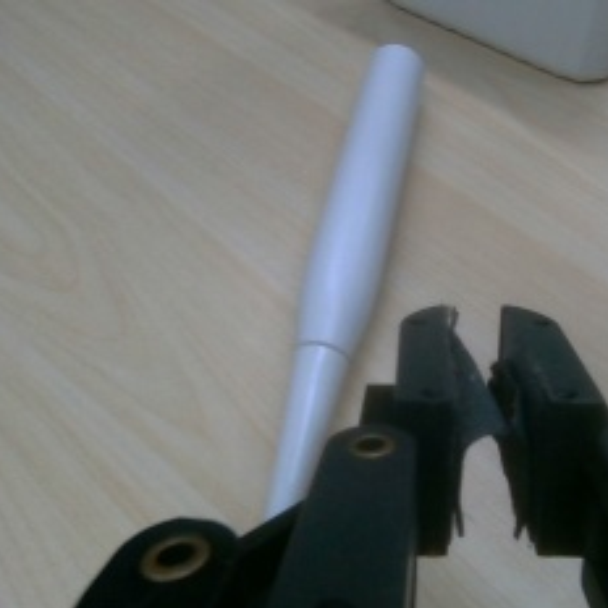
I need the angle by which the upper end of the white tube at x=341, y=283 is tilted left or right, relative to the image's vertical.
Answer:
Right by 14°
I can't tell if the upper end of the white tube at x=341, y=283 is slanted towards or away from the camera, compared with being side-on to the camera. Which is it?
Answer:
Away from the camera
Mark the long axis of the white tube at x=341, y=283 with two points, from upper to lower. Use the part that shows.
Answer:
x=398, y=45 and x=284, y=518
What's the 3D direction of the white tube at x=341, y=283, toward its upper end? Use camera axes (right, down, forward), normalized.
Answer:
(0.23, -0.84, 0.50)
